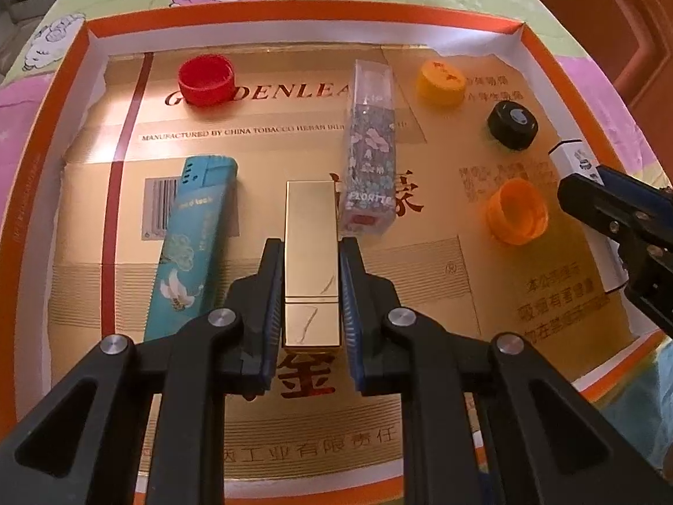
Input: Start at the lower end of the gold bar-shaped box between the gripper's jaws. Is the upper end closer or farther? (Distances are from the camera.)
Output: farther
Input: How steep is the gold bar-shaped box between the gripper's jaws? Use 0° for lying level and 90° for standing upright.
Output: 2 degrees
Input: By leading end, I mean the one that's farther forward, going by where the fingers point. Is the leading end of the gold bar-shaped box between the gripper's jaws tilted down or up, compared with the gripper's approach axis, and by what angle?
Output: up by 43 degrees
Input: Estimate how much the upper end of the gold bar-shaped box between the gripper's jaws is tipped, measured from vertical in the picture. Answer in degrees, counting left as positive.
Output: 0
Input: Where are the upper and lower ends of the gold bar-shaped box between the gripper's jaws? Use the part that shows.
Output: (311, 180) and (311, 350)
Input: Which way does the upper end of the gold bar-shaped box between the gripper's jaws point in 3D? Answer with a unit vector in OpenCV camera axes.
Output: x=-0.03, y=-0.96, z=0.28
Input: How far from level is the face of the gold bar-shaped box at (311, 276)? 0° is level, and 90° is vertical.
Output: 4 degrees
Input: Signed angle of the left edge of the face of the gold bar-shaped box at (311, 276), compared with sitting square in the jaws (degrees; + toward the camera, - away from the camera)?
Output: 2
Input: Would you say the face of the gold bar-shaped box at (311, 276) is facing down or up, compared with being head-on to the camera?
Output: up
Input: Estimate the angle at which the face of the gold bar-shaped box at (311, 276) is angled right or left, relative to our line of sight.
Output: right by 2 degrees
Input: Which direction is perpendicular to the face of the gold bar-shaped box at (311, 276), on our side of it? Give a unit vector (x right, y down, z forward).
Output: x=0.11, y=-0.27, z=-0.96
